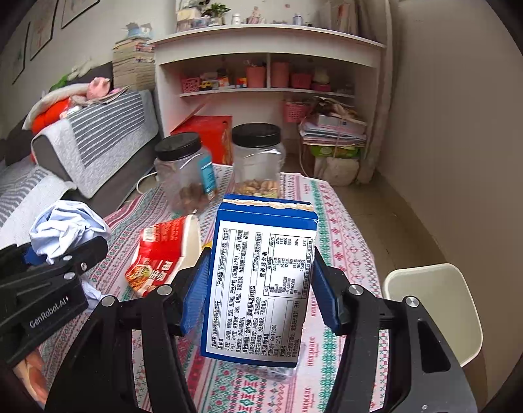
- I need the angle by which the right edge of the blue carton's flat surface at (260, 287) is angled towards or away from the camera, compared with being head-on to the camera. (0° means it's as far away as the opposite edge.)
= towards the camera by 2 degrees
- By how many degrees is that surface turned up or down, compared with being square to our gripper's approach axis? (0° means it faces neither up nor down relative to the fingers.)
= up by 36 degrees
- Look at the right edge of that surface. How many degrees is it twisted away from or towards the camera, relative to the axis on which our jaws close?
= towards the camera by 1 degree
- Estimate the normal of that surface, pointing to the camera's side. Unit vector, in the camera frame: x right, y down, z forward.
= (-0.02, -0.34, -0.94)
